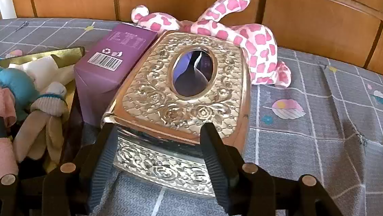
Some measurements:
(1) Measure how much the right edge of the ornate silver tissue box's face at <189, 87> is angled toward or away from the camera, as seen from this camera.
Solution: 10 deg away
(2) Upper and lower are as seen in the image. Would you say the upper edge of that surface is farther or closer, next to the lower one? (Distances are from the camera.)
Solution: Farther
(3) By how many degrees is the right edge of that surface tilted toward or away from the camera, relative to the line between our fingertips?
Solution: 1 deg away
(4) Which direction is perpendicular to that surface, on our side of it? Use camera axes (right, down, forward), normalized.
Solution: [0.13, -0.65, -0.74]
